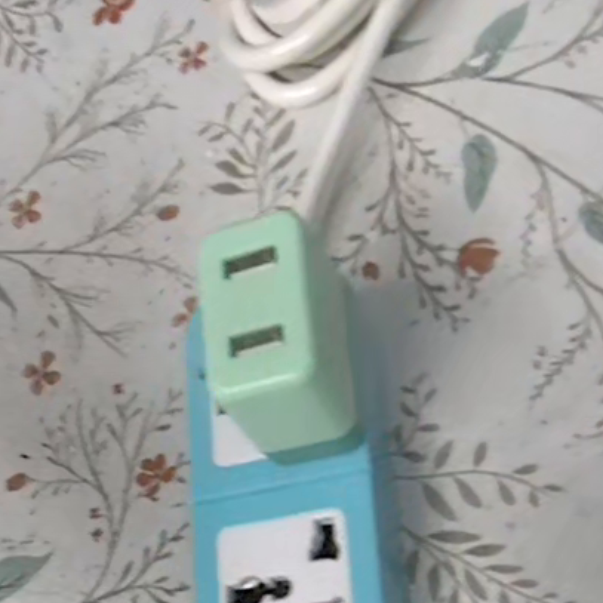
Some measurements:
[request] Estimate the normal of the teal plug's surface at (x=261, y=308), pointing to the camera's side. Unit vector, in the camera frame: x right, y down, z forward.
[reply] [-0.31, -0.43, -0.85]
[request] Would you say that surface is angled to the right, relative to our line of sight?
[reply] no
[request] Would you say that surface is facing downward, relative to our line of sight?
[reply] no
